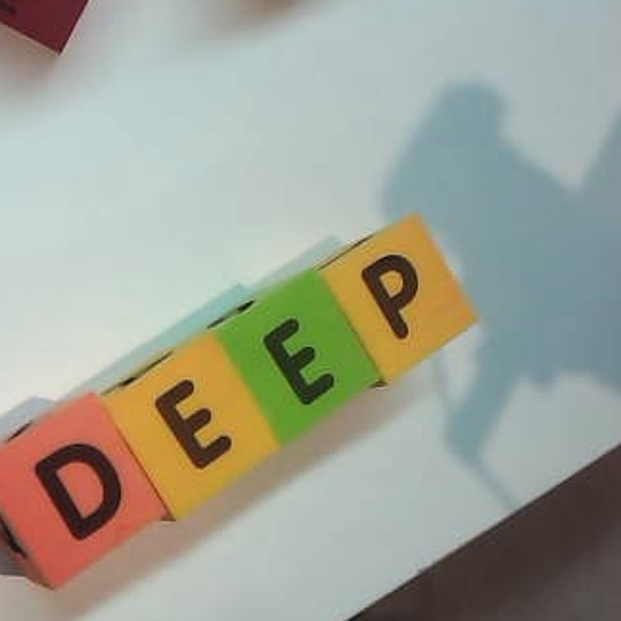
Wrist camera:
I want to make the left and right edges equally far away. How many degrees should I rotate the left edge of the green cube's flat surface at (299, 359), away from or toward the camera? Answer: Turn it 29° away from the camera
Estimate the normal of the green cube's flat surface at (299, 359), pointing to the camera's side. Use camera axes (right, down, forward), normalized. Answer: (0.49, -0.17, -0.85)
